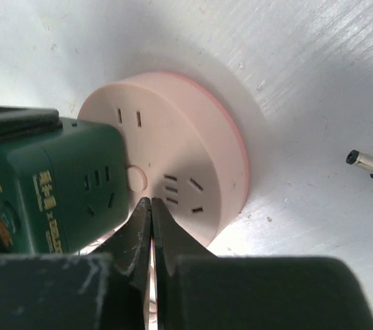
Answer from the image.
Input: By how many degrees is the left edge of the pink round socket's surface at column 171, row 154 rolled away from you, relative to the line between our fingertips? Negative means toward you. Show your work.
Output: Normal (right, down, forward): x=-0.54, y=0.37, z=-0.76
Line between the fingertips: x=1.00, y=0.00, z=0.10
Result: 38
